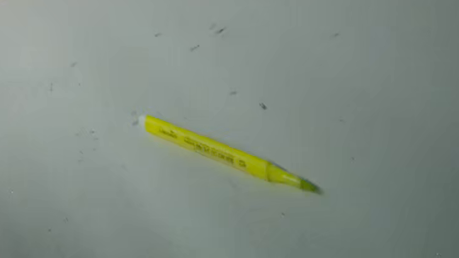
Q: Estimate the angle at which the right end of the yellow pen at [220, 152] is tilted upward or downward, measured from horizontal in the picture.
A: 22° down
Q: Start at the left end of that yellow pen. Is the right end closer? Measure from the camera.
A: Yes
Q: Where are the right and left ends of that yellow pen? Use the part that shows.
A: [318, 191] and [140, 120]
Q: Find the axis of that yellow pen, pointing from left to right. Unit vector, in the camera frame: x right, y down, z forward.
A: (0.95, 0.21, -0.21)
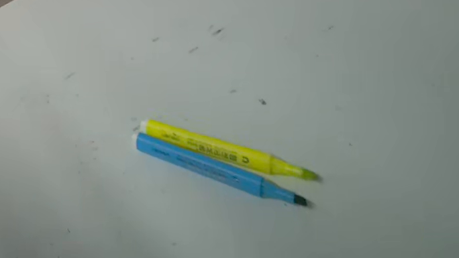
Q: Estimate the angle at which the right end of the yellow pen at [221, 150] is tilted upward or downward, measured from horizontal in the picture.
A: 17° down
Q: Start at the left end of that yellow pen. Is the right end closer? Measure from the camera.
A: Yes
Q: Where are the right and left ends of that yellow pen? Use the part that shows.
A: [318, 179] and [141, 125]
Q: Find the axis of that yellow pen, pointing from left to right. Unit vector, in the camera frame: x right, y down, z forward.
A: (0.97, 0.19, -0.14)
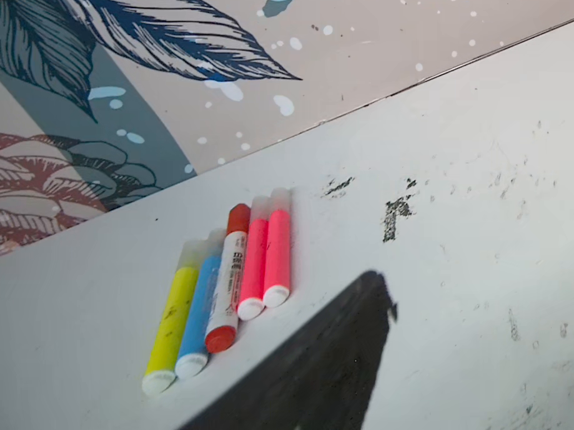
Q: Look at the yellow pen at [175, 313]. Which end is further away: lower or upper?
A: Upper
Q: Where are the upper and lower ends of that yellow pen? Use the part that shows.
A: [195, 241] and [152, 395]
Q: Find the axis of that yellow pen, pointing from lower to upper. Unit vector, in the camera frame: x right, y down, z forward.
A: (-0.04, -0.55, 0.83)
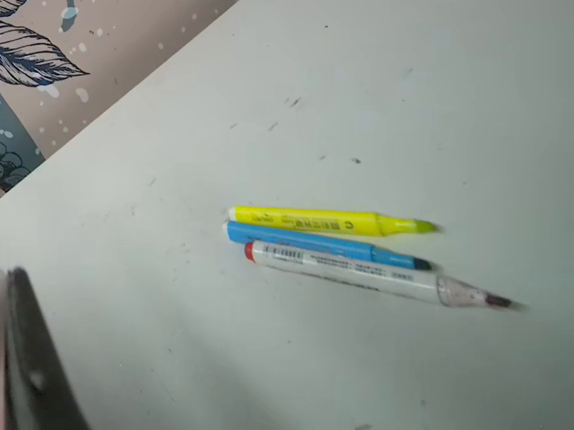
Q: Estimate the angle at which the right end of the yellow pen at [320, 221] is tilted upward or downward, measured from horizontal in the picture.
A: 5° down
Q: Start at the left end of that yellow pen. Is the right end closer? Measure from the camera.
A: Yes
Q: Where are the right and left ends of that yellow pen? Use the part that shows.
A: [435, 230] and [229, 213]
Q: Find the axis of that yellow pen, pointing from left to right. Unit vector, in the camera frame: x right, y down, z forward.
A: (0.96, -0.03, -0.29)
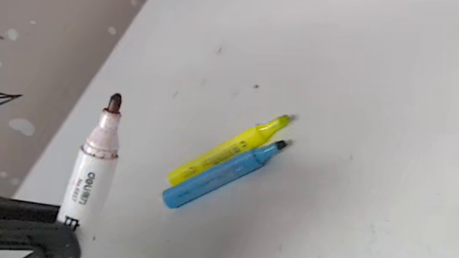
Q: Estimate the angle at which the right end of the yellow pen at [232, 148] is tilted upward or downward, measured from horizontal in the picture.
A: 27° up
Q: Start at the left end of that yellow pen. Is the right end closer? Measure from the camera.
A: Yes
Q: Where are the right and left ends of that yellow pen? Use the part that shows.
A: [292, 117] and [168, 180]
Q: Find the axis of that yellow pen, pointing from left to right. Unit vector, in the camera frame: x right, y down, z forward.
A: (0.78, -0.40, -0.48)
